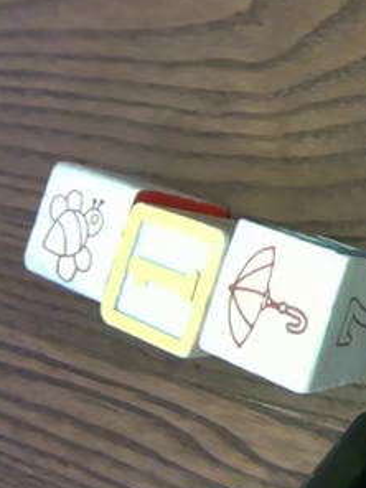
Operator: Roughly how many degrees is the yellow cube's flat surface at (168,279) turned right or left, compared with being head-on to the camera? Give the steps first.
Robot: Normal (right, down, forward): x=-0.72, y=-0.12, z=-0.68
Result: 48° left
